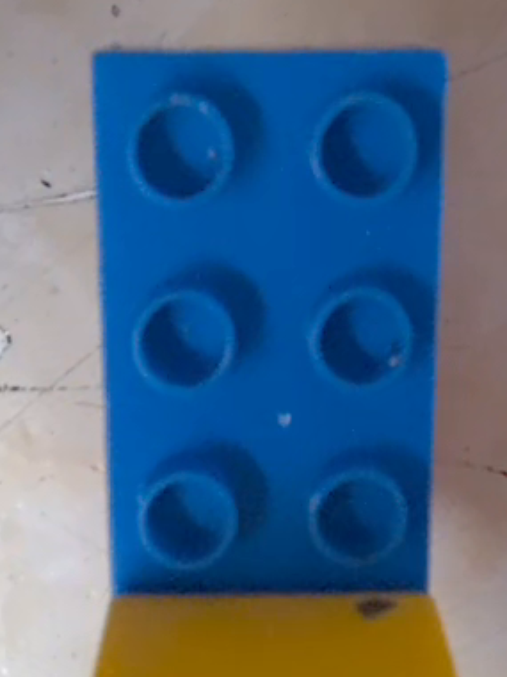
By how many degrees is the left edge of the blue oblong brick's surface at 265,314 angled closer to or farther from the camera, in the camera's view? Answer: 1° closer to the camera
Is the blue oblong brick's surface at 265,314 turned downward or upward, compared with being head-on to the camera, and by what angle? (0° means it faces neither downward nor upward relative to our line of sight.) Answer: 11° downward
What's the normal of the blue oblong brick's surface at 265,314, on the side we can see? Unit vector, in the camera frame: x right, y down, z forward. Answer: [0.01, 0.22, -0.98]
